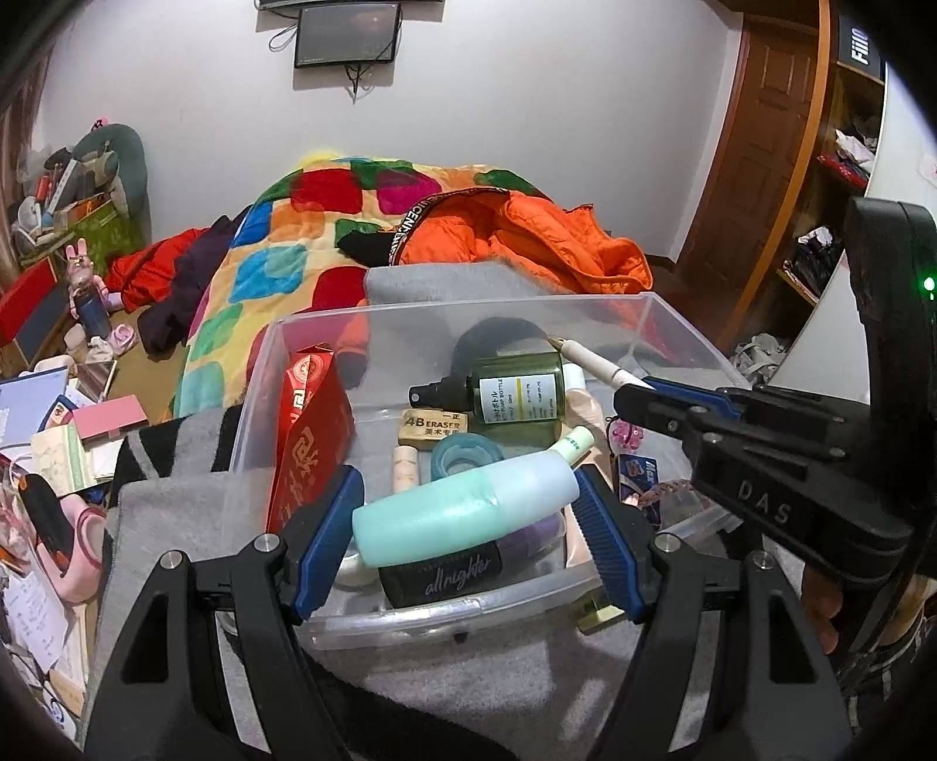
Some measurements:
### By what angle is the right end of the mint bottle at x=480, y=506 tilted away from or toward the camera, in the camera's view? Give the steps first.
Ends: right x=602, y=457; left x=355, y=544
Axis, left to right (right, down, forward): (0.92, -0.24, 0.30)
Result: 15° away from the camera

